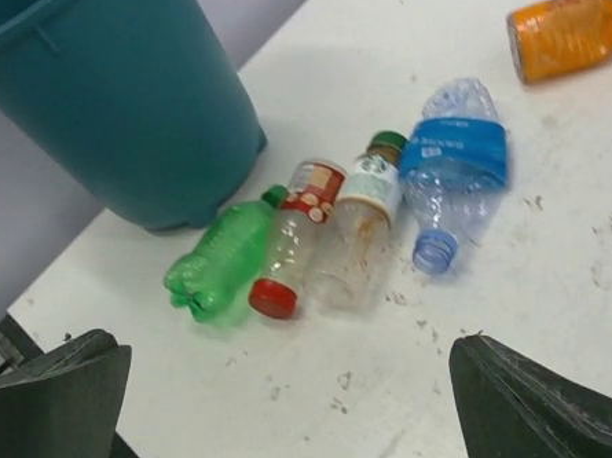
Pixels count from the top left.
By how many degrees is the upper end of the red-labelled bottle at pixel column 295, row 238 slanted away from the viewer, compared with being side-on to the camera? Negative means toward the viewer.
21
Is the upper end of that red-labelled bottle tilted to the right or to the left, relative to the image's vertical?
to the right
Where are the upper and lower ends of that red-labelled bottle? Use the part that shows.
column 324, row 160 and column 266, row 315
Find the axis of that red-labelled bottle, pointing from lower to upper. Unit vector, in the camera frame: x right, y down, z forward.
(0.33, -0.87, 0.37)
